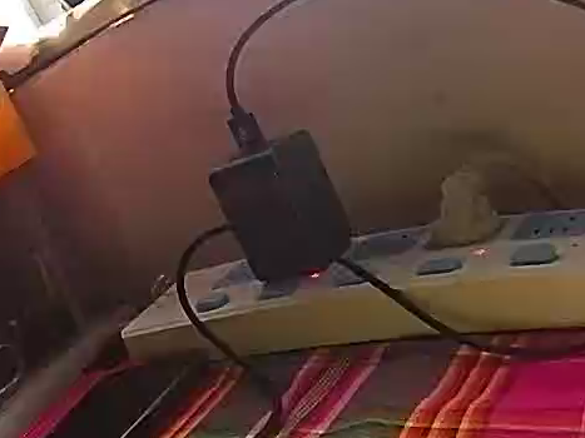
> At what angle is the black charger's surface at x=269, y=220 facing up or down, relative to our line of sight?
down by 24°
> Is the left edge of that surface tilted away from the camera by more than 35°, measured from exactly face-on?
no
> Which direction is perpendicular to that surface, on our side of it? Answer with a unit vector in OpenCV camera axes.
x=-0.32, y=0.38, z=-0.87
